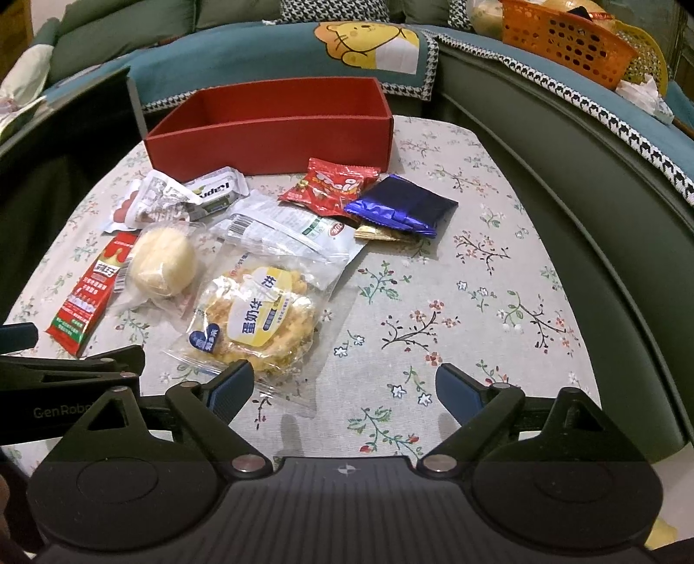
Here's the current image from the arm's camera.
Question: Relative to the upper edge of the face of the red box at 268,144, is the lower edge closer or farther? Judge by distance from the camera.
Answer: farther

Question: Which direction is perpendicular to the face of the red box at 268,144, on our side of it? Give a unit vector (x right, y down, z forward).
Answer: [0.03, 0.75, -0.66]

